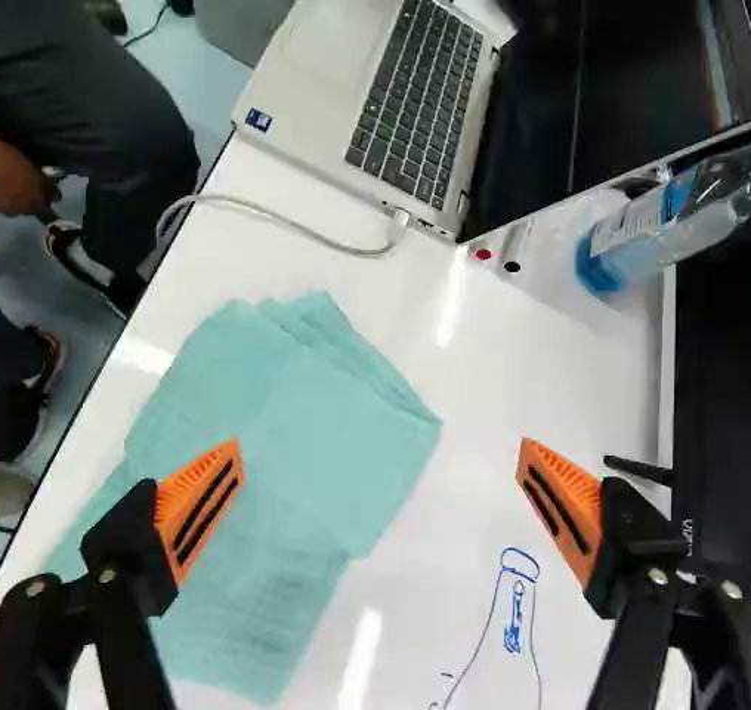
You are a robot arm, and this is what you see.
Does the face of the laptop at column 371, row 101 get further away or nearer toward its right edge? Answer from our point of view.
Further away.
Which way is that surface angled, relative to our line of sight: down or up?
Up.
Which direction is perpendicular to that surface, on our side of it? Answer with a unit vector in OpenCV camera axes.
[0.36, -0.22, -0.91]
